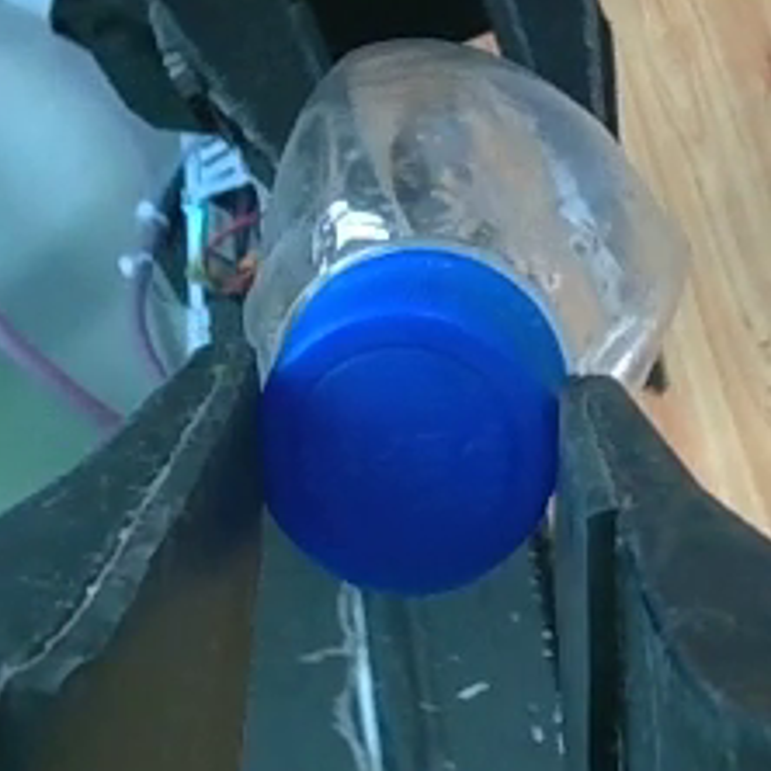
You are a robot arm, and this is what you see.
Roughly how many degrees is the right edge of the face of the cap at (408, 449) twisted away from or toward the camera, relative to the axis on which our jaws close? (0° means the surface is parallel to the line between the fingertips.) 1° toward the camera.
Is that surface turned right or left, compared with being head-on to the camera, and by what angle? 4° left.
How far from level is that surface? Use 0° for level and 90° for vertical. 53°.
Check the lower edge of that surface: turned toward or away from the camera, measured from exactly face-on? Away from the camera.
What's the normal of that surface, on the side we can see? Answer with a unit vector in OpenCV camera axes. x=-0.09, y=0.30, z=-0.95
